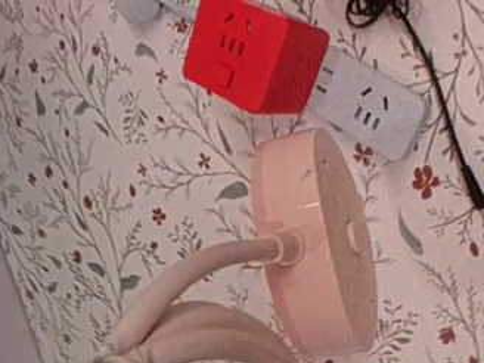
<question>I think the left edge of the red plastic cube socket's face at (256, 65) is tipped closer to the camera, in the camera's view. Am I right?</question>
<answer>No.</answer>
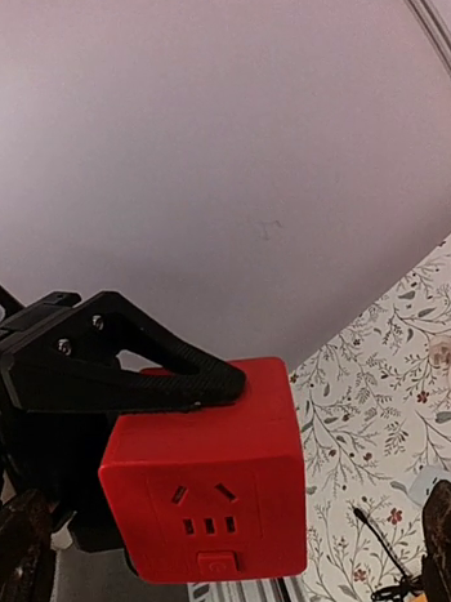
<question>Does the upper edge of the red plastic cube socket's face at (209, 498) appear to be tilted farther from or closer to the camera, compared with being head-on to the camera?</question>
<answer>Closer to the camera.</answer>
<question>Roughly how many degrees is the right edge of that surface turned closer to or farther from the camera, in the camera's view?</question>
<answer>Closer to the camera by 4 degrees.</answer>
